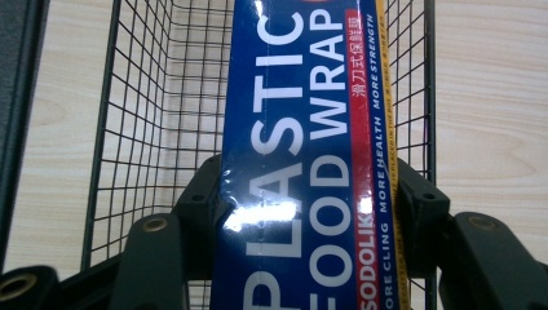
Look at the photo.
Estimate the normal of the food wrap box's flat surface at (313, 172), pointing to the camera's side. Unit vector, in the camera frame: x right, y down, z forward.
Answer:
[-0.08, -0.25, -0.96]
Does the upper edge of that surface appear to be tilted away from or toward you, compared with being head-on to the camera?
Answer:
away
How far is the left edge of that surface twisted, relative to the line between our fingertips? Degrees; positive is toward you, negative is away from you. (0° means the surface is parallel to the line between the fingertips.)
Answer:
-4
